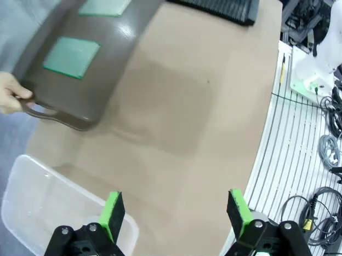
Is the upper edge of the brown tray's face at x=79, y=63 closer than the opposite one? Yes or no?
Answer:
No.
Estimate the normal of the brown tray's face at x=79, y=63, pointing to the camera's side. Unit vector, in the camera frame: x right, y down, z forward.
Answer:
[-0.05, -0.22, -0.97]
